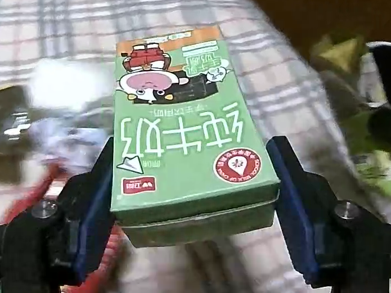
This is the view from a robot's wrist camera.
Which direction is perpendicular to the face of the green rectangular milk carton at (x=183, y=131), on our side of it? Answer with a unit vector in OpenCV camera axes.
[-0.09, -0.62, -0.78]
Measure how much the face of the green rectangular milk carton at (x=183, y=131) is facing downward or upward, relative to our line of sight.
upward by 41°
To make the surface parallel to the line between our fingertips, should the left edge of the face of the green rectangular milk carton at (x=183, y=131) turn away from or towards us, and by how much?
turn it towards us by 6°
